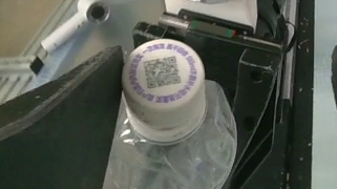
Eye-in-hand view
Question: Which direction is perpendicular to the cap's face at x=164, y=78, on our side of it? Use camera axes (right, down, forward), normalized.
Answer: [-0.18, -0.43, -0.88]

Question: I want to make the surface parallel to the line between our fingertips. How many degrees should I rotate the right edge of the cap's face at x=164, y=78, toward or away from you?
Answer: turn it 3 degrees away from me

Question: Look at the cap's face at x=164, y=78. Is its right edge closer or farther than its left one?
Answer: closer

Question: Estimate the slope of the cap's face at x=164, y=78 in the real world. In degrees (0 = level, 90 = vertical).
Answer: 17 degrees

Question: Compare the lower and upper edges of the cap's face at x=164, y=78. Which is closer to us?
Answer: lower

